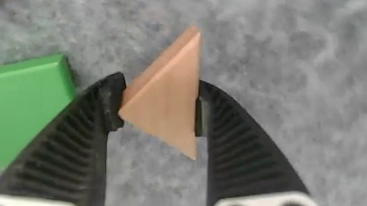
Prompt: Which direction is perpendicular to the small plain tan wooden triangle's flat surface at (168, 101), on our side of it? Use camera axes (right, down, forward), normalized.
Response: [0.27, 0.52, -0.81]

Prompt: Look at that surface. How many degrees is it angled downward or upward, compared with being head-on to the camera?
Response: 32 degrees down

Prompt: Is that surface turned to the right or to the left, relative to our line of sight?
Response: Right

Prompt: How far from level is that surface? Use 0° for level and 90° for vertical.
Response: 8 degrees

